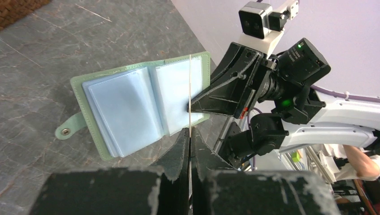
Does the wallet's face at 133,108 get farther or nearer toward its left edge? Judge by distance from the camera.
nearer
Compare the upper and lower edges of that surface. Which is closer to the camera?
upper
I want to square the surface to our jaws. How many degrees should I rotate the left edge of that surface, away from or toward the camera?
turn it away from the camera by 29 degrees
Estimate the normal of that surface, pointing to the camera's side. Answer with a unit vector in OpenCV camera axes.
(0.47, 0.33, -0.82)
